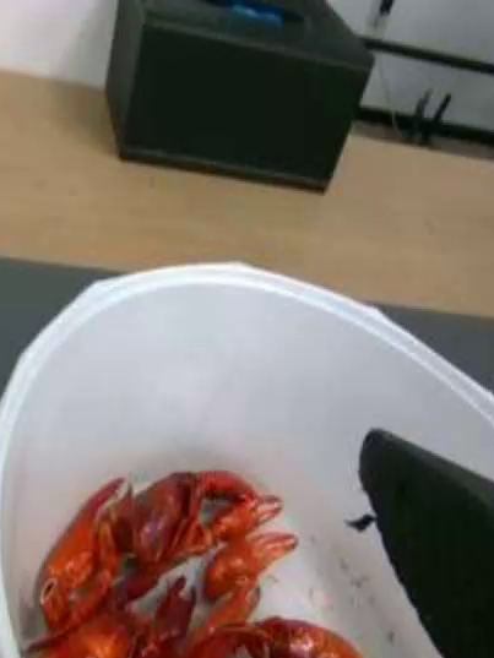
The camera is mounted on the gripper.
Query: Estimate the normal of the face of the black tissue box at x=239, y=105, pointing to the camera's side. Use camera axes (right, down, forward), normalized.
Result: (0.27, 0.64, -0.72)
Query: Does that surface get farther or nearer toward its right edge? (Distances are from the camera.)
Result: farther
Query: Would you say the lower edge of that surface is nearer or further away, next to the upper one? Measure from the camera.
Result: further away
